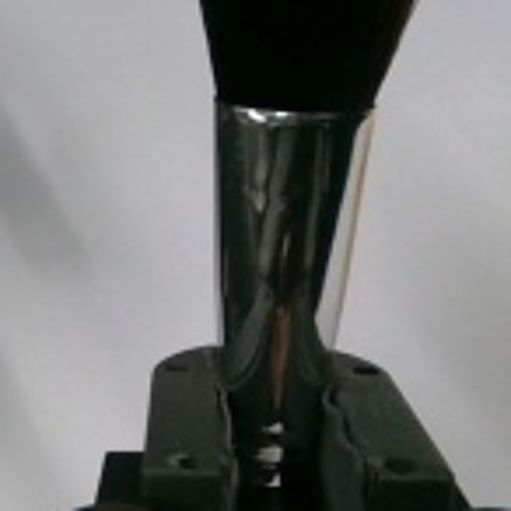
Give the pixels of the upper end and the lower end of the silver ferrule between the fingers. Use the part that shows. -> <297, 106> and <267, 452>
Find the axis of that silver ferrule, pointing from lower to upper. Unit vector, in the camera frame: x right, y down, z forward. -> (0.06, -0.93, -0.37)
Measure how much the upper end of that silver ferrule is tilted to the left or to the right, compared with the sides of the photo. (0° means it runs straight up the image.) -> To the right by 5°
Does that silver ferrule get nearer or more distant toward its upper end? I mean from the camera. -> Nearer
